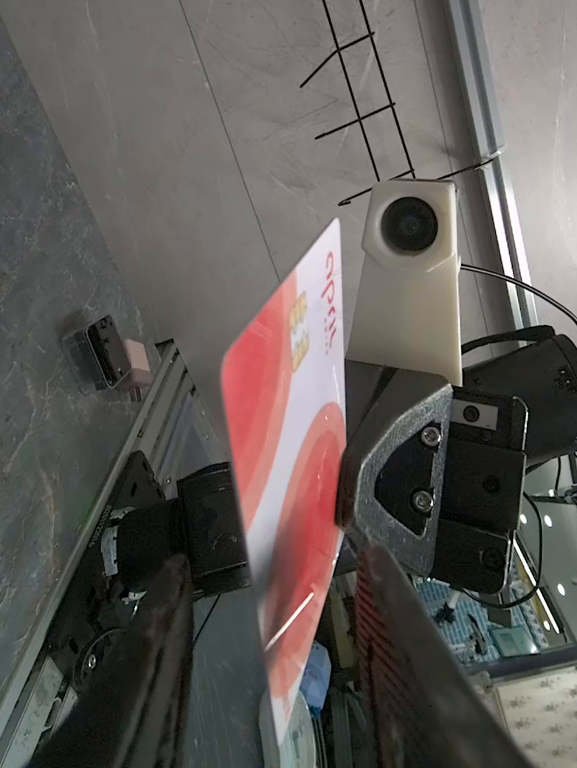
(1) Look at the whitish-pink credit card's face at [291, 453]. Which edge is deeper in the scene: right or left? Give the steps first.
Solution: Normal (right, down, forward): x=0.92, y=0.16, z=-0.37
Result: Right
